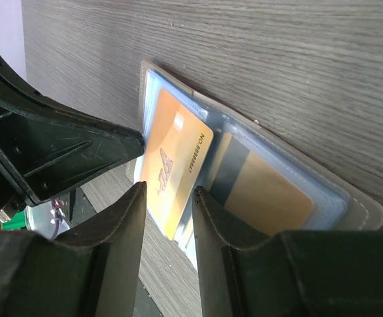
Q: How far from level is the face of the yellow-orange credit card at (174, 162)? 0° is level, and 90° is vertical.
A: 1 degree
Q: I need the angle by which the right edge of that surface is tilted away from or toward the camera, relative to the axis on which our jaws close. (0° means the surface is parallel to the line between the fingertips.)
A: toward by 53 degrees
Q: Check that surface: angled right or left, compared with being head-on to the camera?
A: left
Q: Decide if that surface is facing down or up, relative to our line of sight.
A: down
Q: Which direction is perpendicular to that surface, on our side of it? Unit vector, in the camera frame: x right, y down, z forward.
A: [-0.76, 0.14, -0.64]
